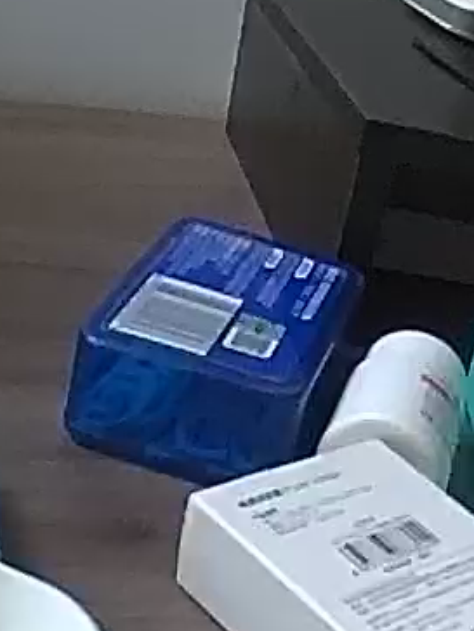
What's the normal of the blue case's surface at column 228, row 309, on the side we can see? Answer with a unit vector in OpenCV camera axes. x=0.19, y=-0.86, z=-0.48
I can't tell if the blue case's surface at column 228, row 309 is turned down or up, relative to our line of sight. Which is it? up
